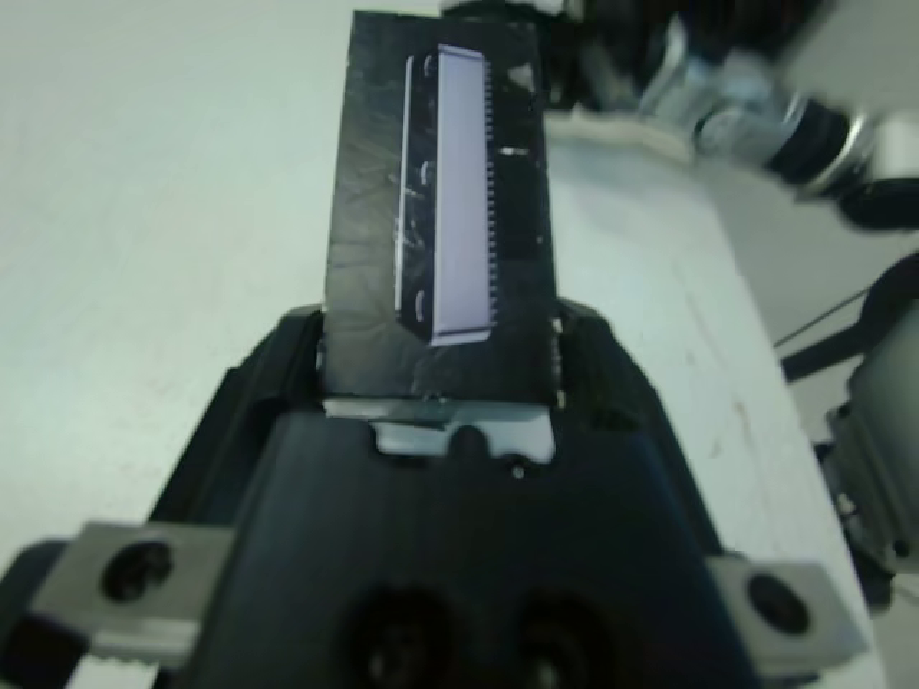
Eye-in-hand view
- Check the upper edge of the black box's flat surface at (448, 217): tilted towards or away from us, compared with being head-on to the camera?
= away from us
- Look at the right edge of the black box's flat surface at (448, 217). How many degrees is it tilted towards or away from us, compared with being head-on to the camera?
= 4° away from us
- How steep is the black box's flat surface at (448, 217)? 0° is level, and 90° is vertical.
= 18°
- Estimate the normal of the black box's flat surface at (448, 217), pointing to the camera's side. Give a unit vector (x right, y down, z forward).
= x=0.08, y=-0.32, z=-0.94
